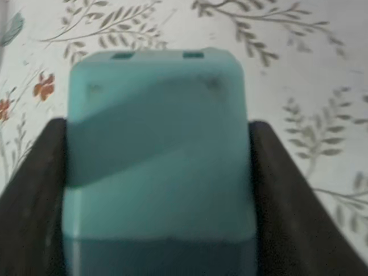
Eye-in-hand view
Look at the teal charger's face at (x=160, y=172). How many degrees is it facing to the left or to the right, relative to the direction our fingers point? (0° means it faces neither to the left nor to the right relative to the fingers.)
Right by 2°.
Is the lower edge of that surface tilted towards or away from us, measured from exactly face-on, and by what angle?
Away by 16°.
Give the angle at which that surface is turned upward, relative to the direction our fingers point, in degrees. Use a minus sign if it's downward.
42
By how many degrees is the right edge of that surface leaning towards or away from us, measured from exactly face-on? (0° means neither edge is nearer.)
Away by 2°.
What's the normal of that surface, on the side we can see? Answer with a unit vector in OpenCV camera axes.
x=0.09, y=0.21, z=-0.97
